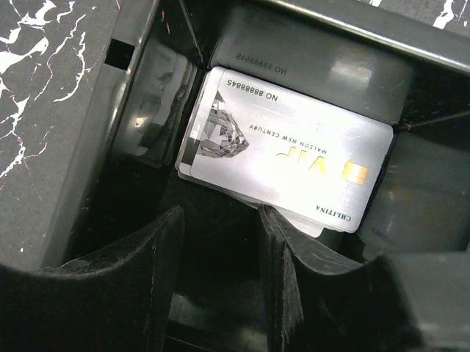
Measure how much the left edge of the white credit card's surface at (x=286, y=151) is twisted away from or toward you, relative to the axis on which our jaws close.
2° away
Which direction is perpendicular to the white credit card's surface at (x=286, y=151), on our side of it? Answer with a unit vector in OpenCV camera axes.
x=0.00, y=0.07, z=-1.00
